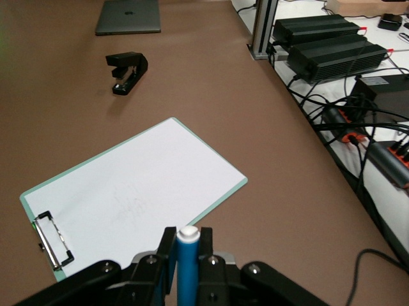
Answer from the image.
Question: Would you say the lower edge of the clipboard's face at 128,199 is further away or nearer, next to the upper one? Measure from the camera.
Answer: nearer

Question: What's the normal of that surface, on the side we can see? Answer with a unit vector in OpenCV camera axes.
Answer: (0.03, -0.68, -0.74)

